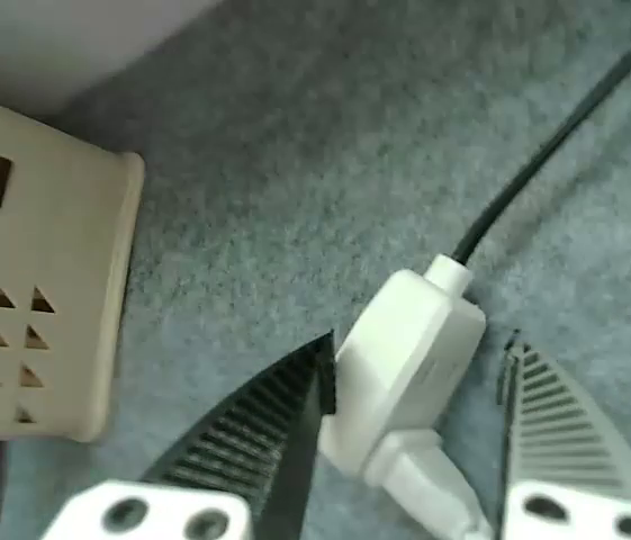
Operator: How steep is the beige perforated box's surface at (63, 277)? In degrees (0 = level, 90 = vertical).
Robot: 86°.
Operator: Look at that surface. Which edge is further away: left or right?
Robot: The right edge.
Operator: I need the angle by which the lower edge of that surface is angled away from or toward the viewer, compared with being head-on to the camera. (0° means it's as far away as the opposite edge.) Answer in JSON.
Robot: {"direction": "away", "degrees": 1}
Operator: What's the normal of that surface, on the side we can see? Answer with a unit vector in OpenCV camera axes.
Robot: (0.79, 0.01, -0.62)
